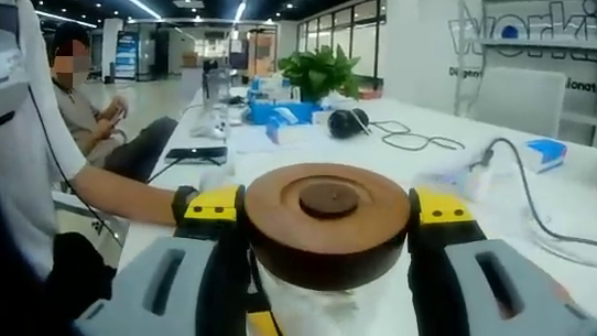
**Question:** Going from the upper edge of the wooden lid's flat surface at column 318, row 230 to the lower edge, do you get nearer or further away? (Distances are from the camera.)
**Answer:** nearer

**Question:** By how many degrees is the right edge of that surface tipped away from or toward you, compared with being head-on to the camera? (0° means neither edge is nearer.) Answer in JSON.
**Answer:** {"direction": "none", "degrees": 0}

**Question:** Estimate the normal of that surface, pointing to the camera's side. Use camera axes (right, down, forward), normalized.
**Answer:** [-0.02, -0.82, -0.57]

